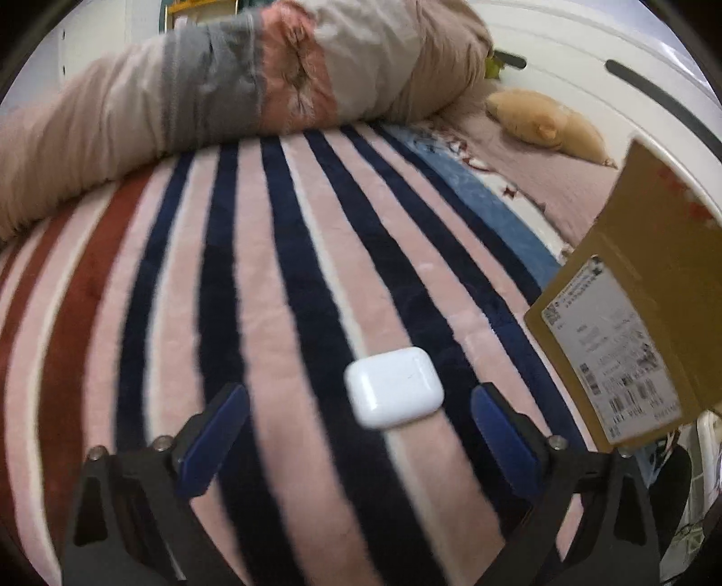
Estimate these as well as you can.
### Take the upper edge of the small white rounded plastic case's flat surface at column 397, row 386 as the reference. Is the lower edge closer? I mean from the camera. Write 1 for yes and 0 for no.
1

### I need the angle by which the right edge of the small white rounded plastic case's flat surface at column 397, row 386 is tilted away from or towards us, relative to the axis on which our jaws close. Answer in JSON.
{"direction": "away", "degrees": 2}

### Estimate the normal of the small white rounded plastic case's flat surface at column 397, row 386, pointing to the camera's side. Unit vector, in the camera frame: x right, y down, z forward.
[0.05, -0.67, -0.74]

